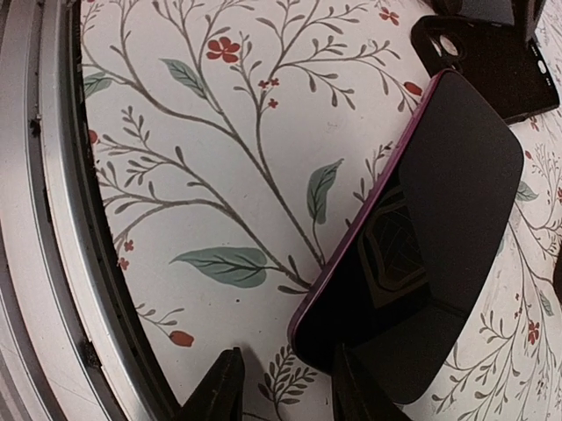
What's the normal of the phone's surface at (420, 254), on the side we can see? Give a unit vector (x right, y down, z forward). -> [0.14, -0.10, -0.98]
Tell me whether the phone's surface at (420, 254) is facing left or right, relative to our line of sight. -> Right
